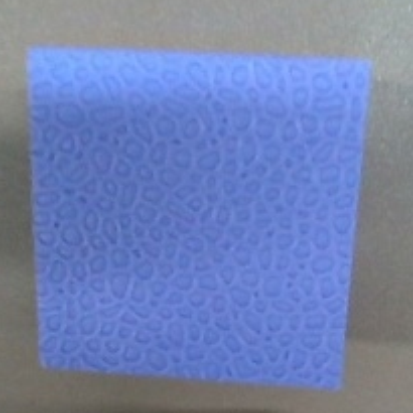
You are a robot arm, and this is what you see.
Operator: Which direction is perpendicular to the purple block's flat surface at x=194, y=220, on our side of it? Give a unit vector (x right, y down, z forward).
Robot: x=-0.14, y=0.16, z=-0.98
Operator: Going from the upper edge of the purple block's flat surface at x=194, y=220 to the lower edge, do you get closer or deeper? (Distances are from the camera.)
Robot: Deeper.
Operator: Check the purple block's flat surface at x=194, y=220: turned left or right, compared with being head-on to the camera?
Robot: Left.
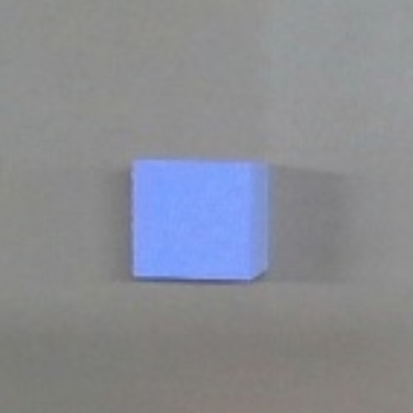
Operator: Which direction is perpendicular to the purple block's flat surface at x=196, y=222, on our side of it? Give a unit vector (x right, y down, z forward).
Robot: x=-0.23, y=0.07, z=-0.97
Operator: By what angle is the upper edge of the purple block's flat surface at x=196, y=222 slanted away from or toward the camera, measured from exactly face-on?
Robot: Toward the camera by 5 degrees.
